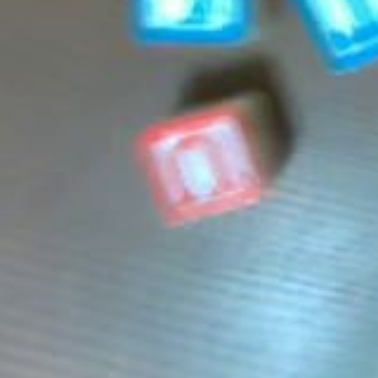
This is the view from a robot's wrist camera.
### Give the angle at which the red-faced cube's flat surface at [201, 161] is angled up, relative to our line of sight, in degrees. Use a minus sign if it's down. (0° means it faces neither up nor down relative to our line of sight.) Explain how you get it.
Normal (right, down, forward): (-0.33, 0.26, -0.91)
Result: -14

